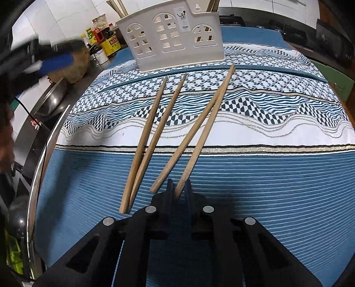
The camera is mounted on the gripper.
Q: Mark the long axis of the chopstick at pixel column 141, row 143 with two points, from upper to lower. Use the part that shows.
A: column 167, row 76 and column 122, row 213
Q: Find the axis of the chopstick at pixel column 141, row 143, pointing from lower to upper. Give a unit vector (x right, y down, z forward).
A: x=0.16, y=-0.84, z=0.51
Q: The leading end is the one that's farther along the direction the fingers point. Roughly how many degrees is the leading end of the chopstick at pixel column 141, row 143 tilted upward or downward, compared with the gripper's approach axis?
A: 47° up
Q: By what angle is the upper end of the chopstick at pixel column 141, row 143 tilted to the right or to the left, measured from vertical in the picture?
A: 18° right
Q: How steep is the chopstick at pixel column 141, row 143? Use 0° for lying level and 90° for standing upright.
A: 2°
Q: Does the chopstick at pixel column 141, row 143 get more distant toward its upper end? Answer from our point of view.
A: Yes
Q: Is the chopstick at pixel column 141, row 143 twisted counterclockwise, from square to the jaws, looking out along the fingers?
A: No
